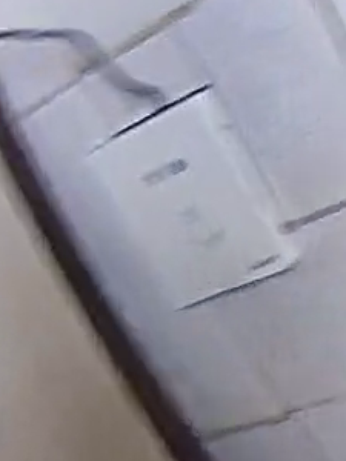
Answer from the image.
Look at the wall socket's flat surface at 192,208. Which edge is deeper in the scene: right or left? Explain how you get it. Normal (right, down, forward): (-0.57, 0.49, -0.66)
Result: left
